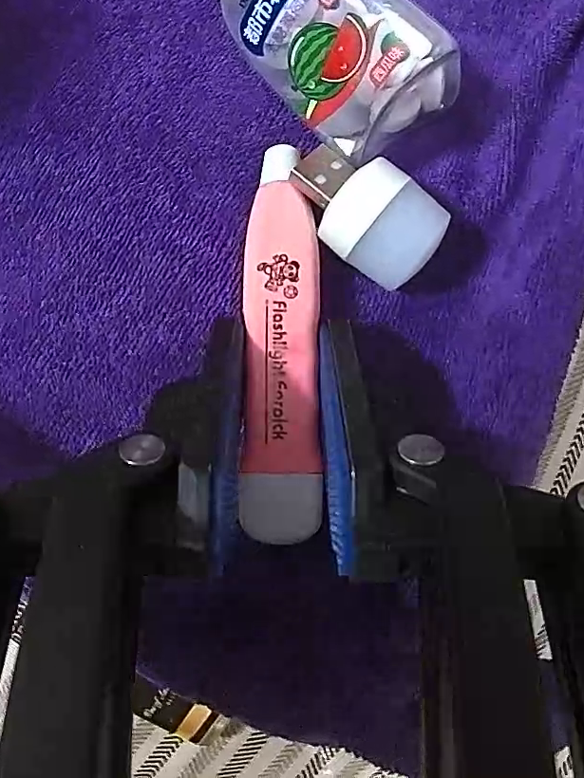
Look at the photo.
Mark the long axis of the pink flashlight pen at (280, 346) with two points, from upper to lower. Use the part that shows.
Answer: (281, 145) and (280, 545)
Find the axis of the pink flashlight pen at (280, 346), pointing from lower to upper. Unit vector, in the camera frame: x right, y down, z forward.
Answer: x=0.00, y=-0.98, z=0.18
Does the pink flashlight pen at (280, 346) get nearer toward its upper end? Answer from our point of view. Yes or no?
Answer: No.
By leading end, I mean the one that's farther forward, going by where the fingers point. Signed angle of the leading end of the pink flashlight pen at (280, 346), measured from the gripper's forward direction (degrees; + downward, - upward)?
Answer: -45
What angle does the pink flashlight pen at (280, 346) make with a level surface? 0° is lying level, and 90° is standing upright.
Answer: 6°.
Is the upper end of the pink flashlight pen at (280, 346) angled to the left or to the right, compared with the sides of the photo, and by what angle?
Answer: 0°.
